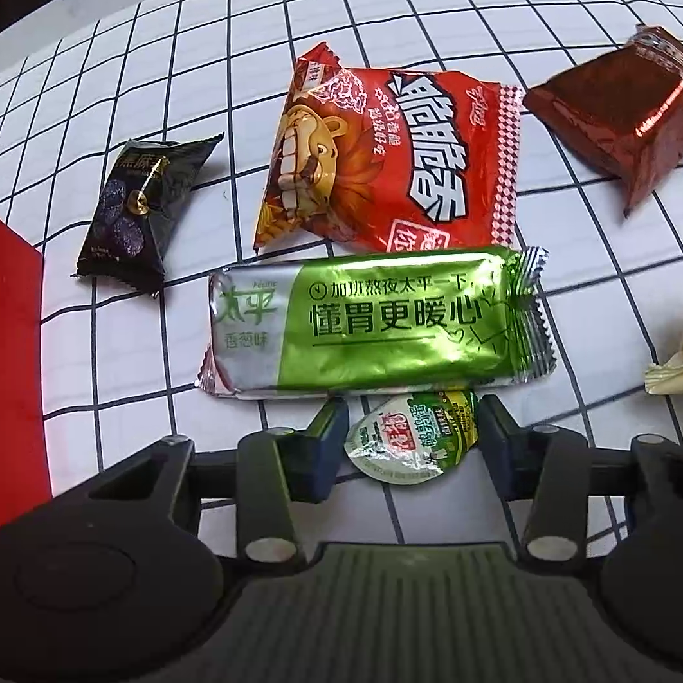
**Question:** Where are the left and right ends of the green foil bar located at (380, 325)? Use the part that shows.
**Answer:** (208, 334) and (553, 314)

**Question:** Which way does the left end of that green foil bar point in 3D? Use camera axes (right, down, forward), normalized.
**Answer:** (-0.99, 0.05, 0.14)

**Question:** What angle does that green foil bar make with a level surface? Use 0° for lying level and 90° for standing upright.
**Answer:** 0°

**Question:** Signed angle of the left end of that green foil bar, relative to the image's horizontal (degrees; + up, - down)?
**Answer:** -3

